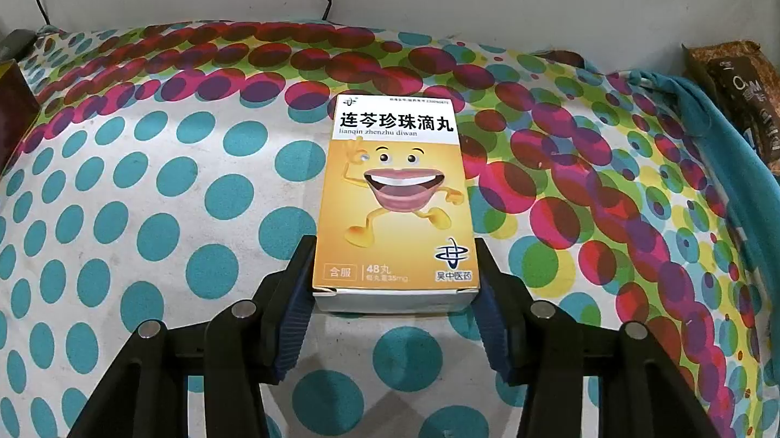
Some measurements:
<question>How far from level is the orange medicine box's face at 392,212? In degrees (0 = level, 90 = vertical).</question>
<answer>2°</answer>
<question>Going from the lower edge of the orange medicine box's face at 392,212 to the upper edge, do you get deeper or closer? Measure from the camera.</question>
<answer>Deeper</answer>
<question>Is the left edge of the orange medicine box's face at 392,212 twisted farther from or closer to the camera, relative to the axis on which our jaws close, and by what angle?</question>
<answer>Closer to the camera by 4°</answer>
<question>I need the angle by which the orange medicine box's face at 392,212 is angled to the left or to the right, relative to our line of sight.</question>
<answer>To the right by 5°</answer>
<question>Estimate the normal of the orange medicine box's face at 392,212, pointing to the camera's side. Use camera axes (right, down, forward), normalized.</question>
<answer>(0.06, -0.45, -0.89)</answer>
